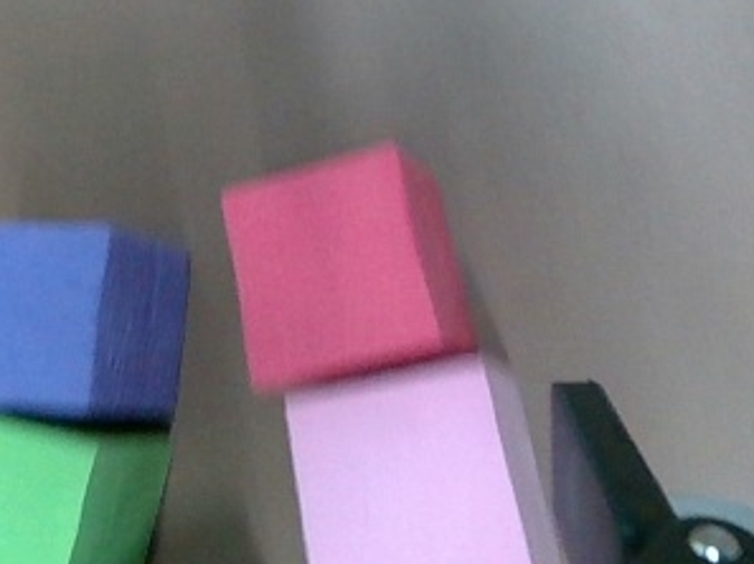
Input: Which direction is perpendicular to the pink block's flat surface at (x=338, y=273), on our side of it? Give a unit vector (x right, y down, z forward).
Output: x=-0.30, y=-0.16, z=-0.94
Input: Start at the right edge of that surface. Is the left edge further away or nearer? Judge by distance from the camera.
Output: further away
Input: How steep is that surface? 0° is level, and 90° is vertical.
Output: 3 degrees
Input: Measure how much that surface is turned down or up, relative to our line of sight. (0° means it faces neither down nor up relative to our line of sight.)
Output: up by 10 degrees
